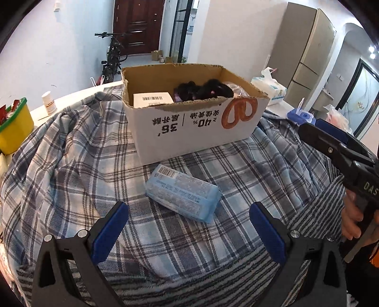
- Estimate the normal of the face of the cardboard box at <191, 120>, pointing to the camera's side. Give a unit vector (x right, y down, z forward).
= [0.42, 0.72, -0.55]
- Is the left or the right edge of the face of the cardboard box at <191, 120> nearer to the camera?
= The left edge.
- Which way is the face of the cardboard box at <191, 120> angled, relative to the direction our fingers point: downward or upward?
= Downward.
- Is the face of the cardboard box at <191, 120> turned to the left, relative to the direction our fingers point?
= No.
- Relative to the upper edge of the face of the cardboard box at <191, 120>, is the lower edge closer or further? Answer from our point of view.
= Further.
